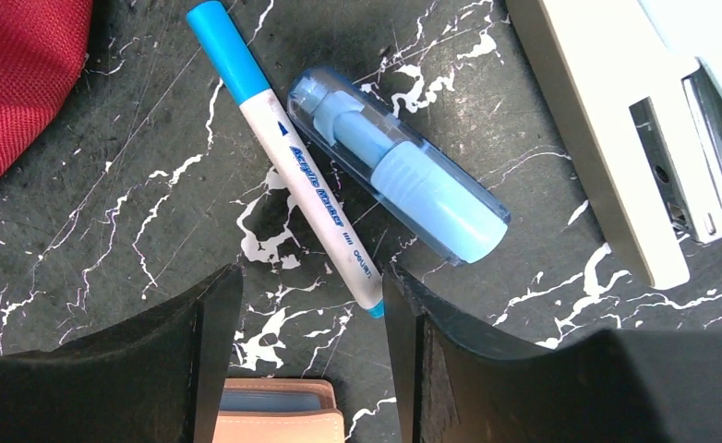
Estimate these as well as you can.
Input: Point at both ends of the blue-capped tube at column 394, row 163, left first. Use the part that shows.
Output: column 296, row 80 and column 493, row 248
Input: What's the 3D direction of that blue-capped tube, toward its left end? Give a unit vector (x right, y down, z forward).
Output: x=-0.76, y=-0.64, z=-0.09
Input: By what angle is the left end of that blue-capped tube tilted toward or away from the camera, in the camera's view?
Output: 4 degrees toward the camera.
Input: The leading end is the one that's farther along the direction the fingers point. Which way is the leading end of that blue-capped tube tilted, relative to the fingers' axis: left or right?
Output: Left.
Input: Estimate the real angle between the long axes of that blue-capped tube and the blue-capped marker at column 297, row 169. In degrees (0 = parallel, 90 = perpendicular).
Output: 21 degrees.
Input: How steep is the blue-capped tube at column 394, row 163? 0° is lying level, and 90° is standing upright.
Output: 8 degrees.
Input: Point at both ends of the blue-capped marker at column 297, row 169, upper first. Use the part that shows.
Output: column 199, row 4 and column 384, row 315
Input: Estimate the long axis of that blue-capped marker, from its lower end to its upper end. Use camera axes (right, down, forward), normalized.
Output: x=-0.49, y=-0.85, z=-0.22
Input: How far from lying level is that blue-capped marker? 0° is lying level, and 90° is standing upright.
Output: 6 degrees.
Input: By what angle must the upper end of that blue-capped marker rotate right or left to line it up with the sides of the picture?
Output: Turn it 31 degrees right.
